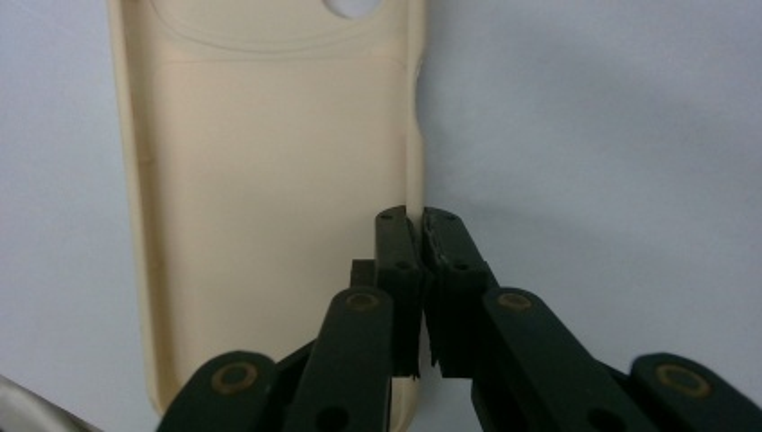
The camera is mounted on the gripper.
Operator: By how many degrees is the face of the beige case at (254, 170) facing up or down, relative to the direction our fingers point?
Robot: 6 degrees up
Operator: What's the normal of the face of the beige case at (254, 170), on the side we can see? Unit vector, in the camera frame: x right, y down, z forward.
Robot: [-0.07, 0.20, -0.98]
